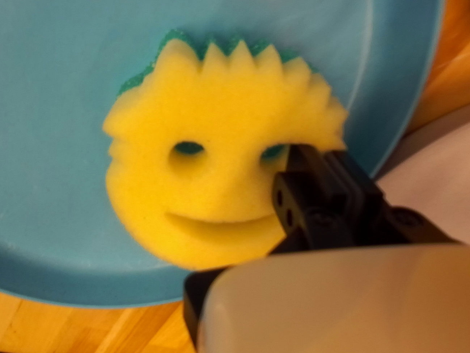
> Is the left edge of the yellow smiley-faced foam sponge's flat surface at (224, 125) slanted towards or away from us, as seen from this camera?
Towards.
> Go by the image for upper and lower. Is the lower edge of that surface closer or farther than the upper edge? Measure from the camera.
Farther.
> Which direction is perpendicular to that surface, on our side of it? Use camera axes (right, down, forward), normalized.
(0.20, 0.48, -0.86)
